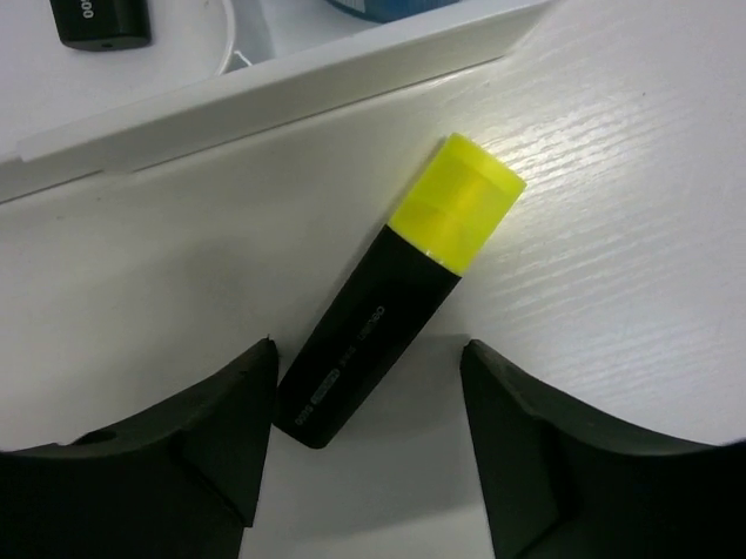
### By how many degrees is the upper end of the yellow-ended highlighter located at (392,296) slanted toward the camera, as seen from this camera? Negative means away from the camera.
13

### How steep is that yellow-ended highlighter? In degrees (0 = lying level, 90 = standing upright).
1 degree

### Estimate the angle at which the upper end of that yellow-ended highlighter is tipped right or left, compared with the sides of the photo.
right by 36 degrees

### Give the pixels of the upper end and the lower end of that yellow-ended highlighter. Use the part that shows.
(492,155) and (291,436)

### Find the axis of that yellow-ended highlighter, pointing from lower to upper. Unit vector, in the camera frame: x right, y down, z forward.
[0.56, -0.80, -0.19]

